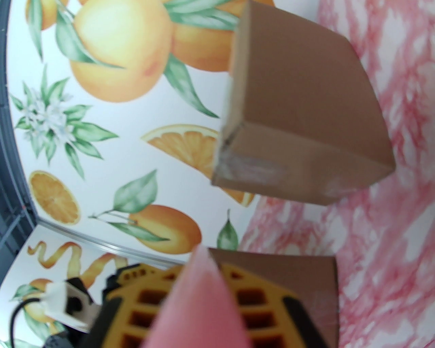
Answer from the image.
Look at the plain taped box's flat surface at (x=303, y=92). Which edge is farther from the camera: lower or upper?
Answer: upper
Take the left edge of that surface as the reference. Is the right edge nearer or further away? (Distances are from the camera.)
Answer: further away
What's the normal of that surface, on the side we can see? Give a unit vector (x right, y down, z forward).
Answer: (0.19, -0.35, -0.92)
